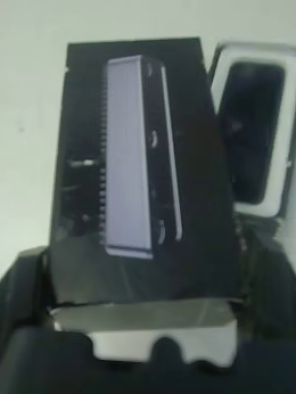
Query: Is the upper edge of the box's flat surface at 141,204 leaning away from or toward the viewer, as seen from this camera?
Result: Away from the viewer.
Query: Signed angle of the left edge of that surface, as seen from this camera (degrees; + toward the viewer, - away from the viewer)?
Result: -1
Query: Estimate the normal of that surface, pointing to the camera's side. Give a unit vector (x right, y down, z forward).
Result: x=0.00, y=-0.58, z=-0.82
